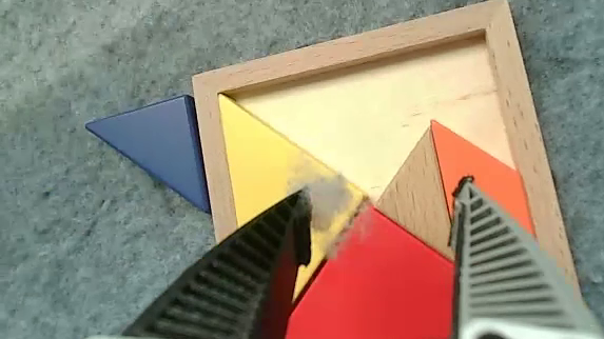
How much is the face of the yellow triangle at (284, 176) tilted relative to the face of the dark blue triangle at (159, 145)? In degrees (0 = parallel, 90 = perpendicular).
1 degree.
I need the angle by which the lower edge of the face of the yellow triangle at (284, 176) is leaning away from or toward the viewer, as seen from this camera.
Toward by 1 degree.
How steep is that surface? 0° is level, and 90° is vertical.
1 degree.
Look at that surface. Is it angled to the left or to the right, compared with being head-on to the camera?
Left.
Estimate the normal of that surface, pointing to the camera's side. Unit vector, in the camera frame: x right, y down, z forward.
x=-0.29, y=-0.03, z=-0.96
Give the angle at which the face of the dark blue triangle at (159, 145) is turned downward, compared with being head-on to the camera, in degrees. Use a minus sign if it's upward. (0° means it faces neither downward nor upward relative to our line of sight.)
-6
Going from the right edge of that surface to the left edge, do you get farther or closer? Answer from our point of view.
Farther.
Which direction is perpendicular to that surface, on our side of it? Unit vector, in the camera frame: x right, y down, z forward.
x=-0.27, y=-0.04, z=-0.96
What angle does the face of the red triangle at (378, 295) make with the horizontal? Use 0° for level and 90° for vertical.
1 degree.
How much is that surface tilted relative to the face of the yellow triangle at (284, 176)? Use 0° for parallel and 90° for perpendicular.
1 degree.
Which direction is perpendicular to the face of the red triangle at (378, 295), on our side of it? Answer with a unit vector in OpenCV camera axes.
x=-0.27, y=-0.03, z=-0.96
